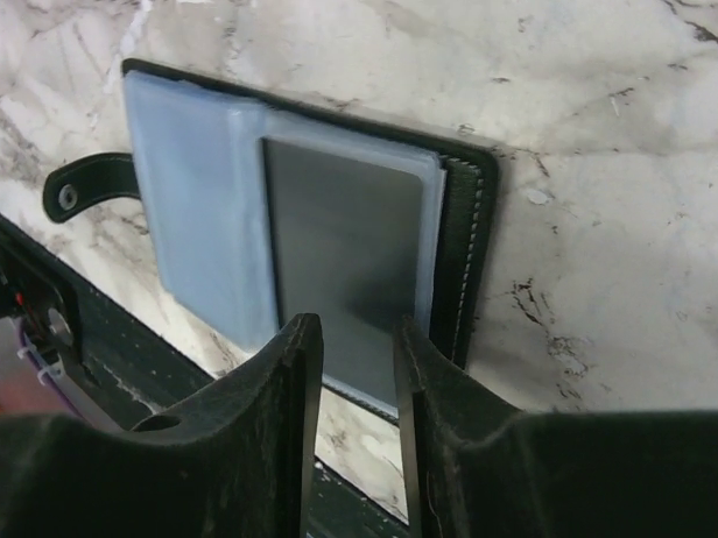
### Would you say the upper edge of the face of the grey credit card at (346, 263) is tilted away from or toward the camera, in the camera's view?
Toward

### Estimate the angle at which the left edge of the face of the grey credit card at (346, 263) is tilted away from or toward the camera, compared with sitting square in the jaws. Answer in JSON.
{"direction": "away", "degrees": 34}

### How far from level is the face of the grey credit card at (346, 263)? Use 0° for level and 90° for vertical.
3 degrees

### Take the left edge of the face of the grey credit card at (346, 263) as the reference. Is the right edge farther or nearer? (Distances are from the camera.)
Nearer

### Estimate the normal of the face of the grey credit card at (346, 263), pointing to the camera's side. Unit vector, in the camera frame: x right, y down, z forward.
(-0.59, 0.42, -0.69)

